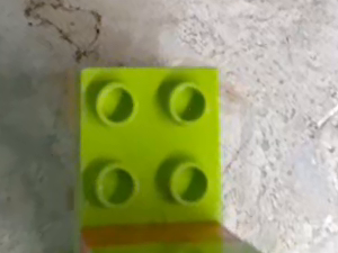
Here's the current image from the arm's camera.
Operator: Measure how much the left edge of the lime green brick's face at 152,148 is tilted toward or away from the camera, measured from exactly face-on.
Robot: 5° away from the camera
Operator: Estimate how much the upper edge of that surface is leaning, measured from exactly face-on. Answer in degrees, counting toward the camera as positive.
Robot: 2
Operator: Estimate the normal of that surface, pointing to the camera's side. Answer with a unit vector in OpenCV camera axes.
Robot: [-0.06, 0.00, -1.00]
